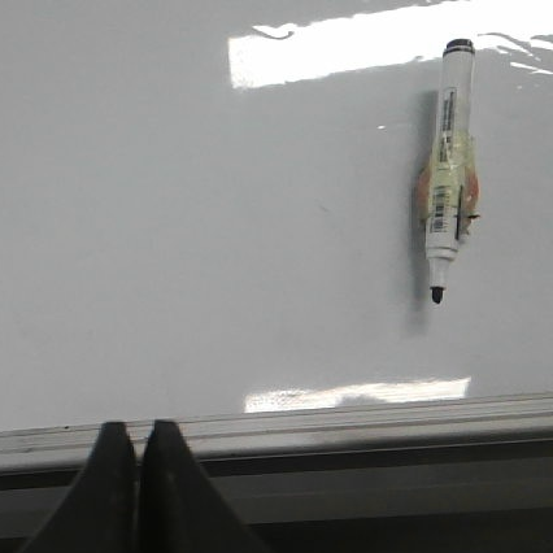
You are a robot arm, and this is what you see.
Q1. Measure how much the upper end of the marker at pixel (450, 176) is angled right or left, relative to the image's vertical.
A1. 4 degrees right

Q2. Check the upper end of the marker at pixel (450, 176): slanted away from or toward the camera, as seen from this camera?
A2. away

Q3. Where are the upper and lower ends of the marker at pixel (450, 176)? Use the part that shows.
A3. (460, 40) and (441, 303)

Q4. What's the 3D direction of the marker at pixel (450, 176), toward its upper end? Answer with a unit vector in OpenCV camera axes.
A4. (0.12, -0.96, 0.25)

